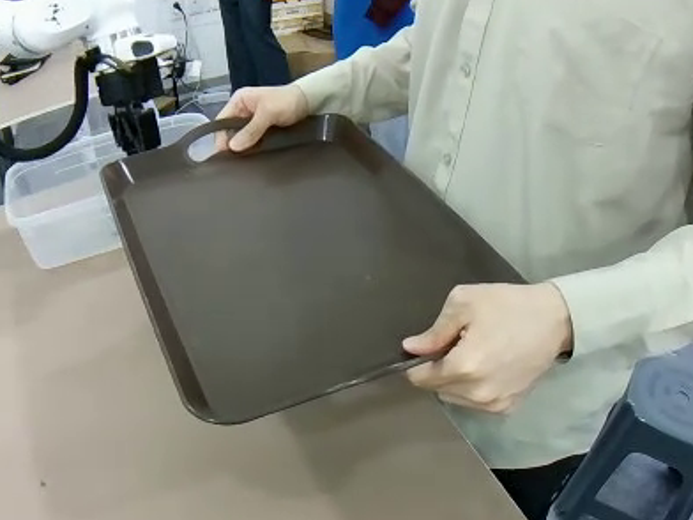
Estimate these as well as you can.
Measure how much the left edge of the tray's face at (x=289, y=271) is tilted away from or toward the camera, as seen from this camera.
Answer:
1° toward
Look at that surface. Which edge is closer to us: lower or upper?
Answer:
Lower
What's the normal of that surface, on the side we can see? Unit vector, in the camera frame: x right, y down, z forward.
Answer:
[0.07, -0.80, -0.59]
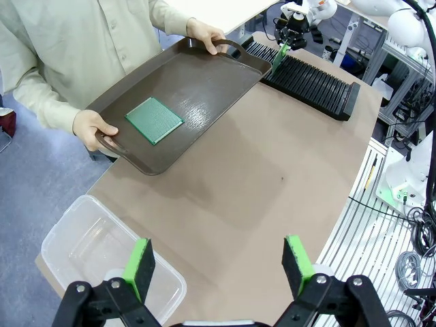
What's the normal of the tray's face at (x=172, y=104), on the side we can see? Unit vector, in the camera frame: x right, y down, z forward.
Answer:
[-0.07, -0.50, -0.86]
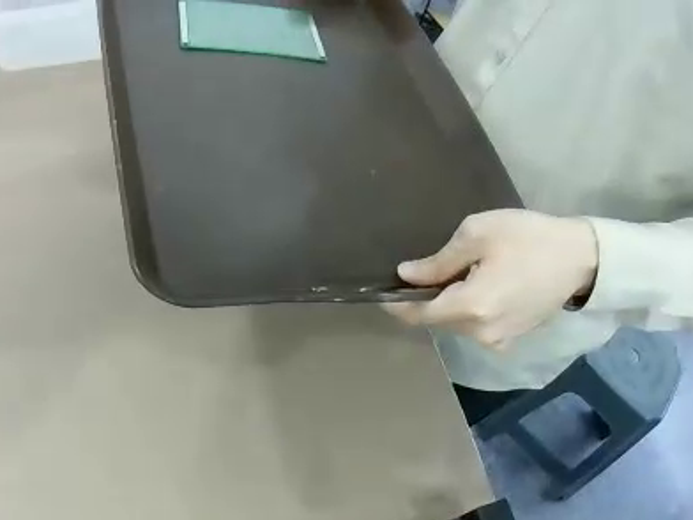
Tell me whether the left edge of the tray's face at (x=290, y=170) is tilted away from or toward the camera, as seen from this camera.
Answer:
Toward
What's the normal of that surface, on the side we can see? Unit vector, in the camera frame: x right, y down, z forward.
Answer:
[0.36, -0.57, -0.74]
